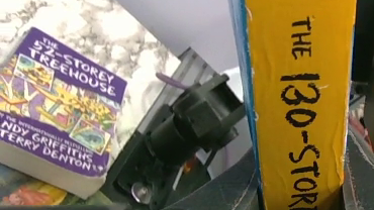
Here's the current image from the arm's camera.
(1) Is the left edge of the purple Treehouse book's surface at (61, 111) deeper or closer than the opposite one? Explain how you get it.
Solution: Normal (right, down, forward): [0.66, -0.61, -0.44]
Result: Closer.
